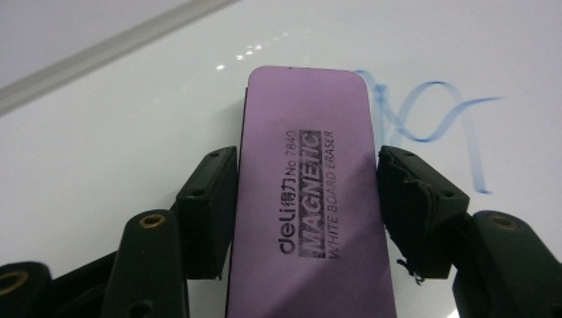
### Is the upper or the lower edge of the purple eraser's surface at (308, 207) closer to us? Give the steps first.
Normal (right, down, forward): (0.04, -0.42, -0.91)
Result: The lower edge

